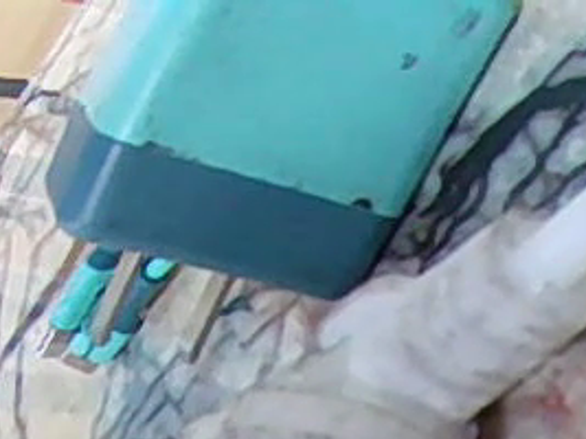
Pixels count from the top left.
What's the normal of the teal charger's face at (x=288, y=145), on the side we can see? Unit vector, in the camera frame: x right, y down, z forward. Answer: [0.27, 0.34, -0.90]
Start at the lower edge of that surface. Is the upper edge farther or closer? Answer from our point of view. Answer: Closer.
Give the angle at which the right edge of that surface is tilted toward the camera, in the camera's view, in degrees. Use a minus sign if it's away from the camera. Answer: -16
